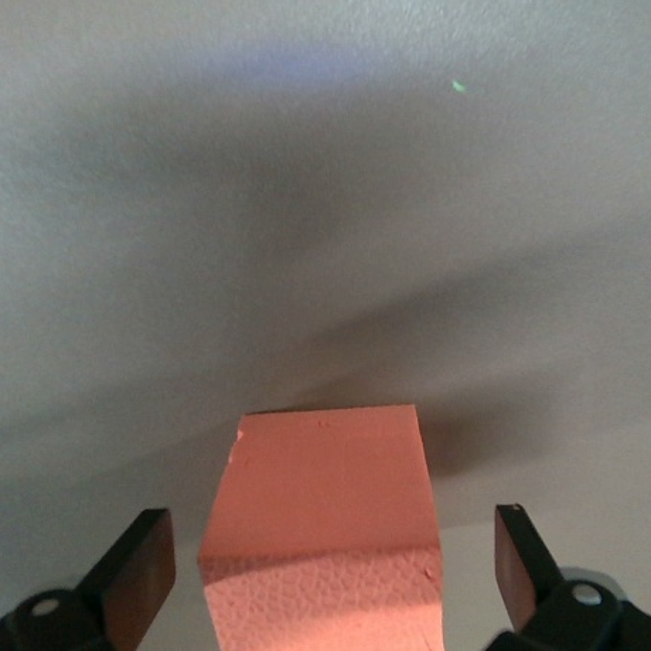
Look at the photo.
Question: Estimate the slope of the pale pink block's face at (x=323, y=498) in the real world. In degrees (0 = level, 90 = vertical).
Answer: 88 deg

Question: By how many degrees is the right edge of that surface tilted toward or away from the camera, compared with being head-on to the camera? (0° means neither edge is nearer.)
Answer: 8 deg toward the camera

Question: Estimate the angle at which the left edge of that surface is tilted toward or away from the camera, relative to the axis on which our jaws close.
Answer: 2 deg away from the camera

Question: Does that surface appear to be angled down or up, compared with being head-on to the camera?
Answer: Up

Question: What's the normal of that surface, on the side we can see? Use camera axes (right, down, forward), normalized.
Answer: [-0.08, -0.92, -0.39]

